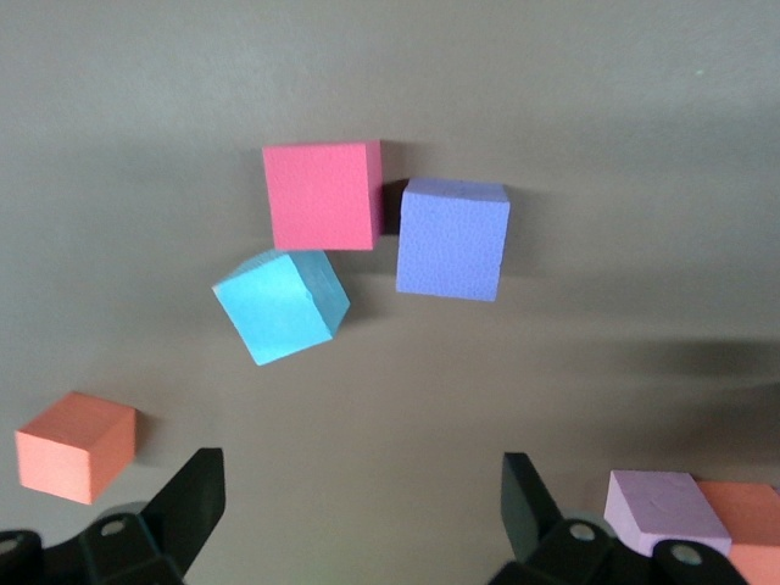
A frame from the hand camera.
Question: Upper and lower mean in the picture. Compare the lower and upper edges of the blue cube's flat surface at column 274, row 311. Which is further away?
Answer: the lower edge

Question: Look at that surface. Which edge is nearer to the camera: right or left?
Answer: the right edge

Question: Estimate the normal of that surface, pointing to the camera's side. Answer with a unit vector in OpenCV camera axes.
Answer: [-0.12, 0.34, -0.93]

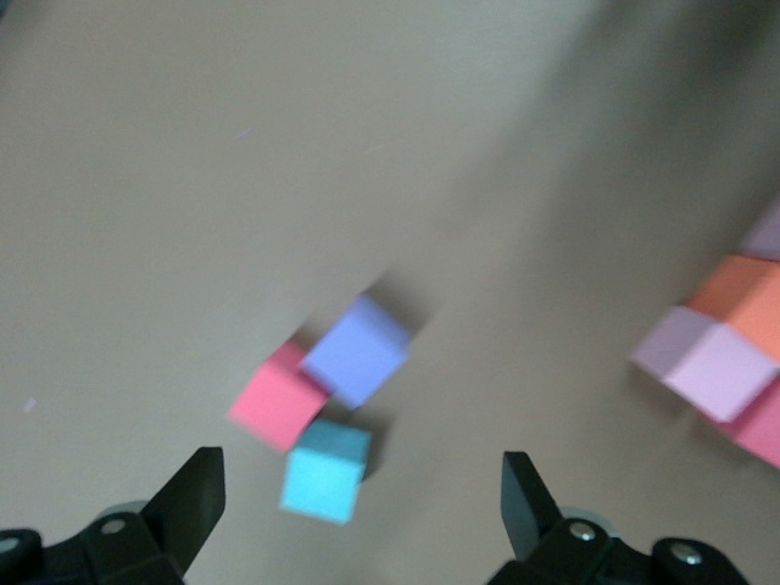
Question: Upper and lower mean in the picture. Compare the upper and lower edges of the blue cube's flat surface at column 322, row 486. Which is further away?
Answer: the lower edge

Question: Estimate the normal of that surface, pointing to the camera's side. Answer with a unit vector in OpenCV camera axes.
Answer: [-0.09, 0.17, -0.98]

